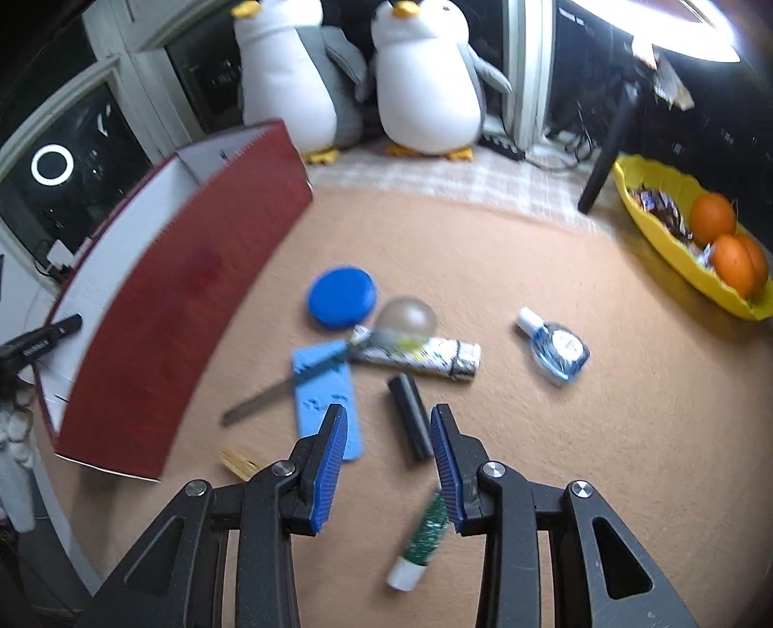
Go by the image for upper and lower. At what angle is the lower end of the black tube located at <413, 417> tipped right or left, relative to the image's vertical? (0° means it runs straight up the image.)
17 deg right
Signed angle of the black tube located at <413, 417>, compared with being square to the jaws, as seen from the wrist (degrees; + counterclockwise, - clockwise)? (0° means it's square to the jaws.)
20
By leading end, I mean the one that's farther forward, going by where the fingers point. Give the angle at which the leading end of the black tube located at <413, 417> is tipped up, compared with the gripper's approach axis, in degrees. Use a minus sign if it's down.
47
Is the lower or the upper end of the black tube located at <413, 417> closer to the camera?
Lower
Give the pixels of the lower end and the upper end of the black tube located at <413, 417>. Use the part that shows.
<426, 461> and <399, 373>
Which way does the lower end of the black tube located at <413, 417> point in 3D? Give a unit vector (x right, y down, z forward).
(0.26, 0.82, -0.52)
